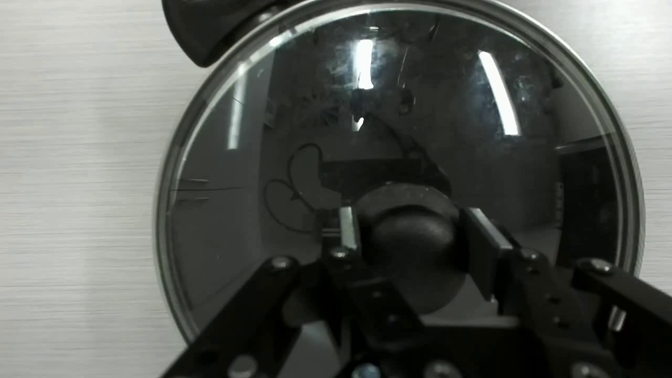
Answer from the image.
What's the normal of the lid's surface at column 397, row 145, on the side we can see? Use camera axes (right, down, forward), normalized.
(-0.03, 0.12, -0.99)

